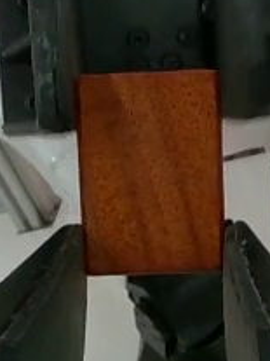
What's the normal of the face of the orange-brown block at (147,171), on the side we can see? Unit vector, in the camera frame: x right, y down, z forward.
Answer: [-0.02, 0.14, -0.99]
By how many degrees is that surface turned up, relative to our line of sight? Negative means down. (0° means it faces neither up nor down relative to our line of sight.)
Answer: -7
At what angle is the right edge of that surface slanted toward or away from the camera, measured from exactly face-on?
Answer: 0°.
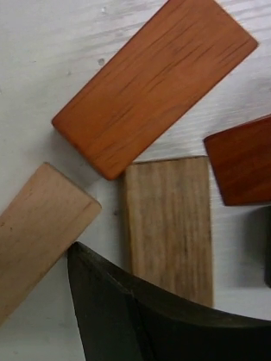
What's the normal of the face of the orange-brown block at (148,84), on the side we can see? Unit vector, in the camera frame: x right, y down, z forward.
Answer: [0.18, 0.09, -0.98]
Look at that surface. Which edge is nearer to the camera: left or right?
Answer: Left.
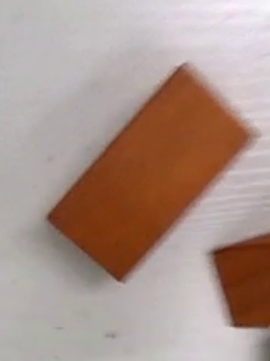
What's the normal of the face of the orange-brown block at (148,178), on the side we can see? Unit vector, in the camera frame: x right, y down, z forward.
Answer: [-0.01, 0.07, -1.00]
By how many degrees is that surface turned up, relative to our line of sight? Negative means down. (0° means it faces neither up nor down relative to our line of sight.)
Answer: -4
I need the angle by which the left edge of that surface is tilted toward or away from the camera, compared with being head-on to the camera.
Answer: Toward by 1°.
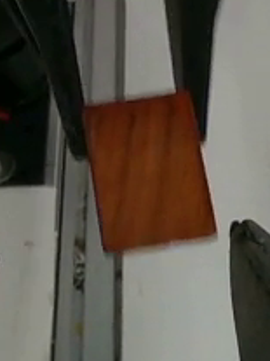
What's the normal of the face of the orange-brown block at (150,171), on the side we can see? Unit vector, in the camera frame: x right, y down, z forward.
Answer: [-0.09, -0.33, -0.94]
